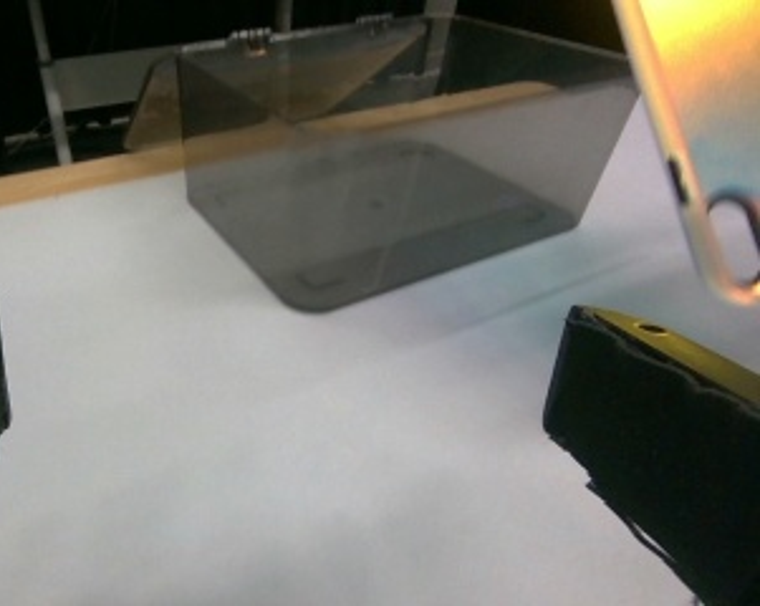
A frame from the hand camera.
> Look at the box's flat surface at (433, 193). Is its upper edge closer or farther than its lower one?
closer
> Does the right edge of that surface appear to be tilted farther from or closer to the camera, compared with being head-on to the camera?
farther
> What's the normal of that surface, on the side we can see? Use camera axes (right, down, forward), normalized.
[0.60, 0.55, -0.58]
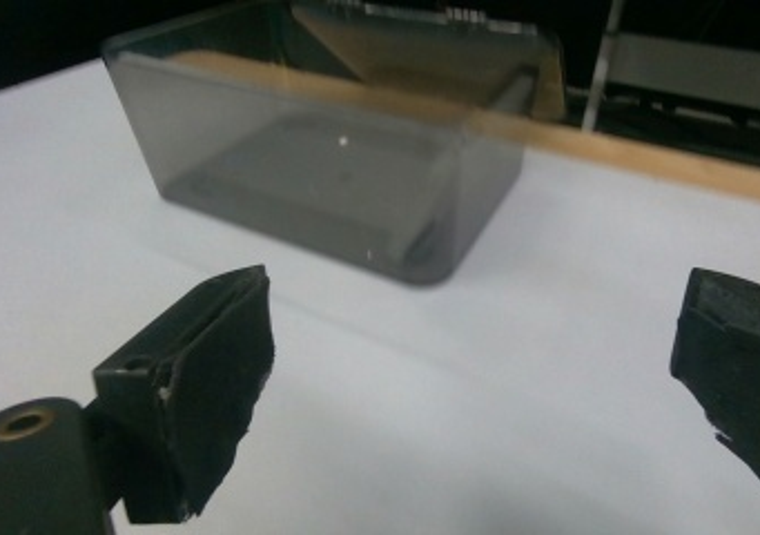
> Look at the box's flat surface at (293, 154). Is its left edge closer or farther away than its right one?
farther away
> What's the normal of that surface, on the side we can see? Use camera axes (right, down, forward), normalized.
[-0.50, 0.58, -0.64]
